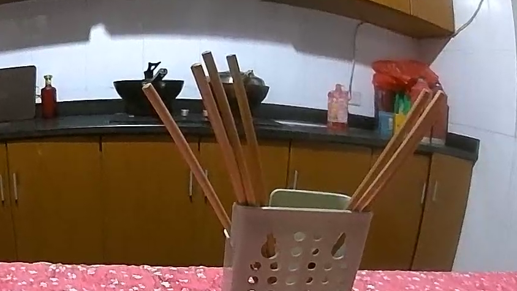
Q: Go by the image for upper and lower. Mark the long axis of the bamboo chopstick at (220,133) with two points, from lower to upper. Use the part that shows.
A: (243,204) and (195,64)
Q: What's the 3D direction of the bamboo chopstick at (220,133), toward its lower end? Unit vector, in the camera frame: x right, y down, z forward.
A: x=0.24, y=0.88, z=0.41
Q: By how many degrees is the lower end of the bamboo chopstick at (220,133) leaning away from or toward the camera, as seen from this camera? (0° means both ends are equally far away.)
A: 22 degrees away.
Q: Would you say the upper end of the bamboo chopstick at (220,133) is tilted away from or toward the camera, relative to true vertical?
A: Toward.
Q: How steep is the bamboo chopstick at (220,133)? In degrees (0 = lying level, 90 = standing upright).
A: 64 degrees.
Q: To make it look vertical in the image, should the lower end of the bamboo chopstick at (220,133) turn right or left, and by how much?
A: Turn it 19 degrees left.
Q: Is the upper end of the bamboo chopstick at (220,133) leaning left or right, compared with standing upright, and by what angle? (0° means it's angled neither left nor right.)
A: 21 degrees left.
